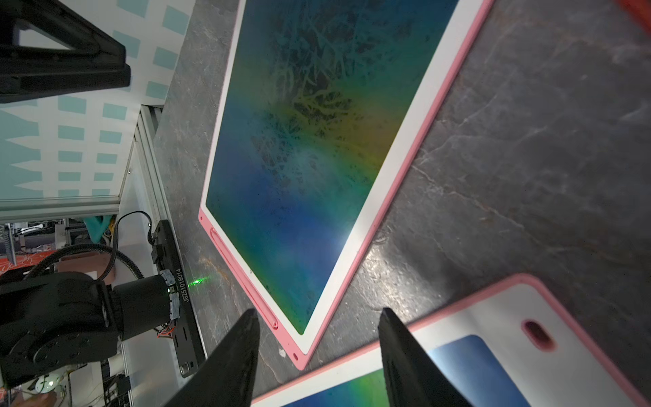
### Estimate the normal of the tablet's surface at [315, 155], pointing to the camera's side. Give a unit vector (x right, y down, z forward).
(-0.62, 0.06, -0.78)

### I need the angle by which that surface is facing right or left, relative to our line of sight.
Left by 41°

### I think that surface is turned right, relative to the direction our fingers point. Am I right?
No

